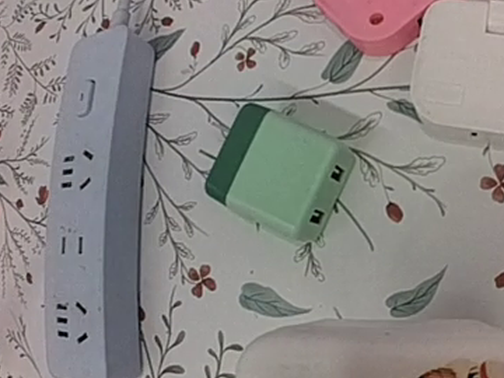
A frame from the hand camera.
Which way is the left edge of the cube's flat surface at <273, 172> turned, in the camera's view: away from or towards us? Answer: away
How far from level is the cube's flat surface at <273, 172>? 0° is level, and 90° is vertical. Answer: 4 degrees
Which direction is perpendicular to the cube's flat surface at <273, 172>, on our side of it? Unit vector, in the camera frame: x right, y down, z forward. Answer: [-0.42, -0.14, -0.89]
